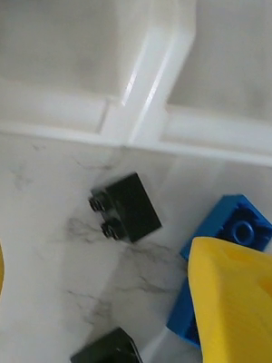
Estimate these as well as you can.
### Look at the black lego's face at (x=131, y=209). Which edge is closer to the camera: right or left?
left

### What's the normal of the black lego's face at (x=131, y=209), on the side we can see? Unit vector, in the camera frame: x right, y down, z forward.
x=0.36, y=-0.08, z=-0.93

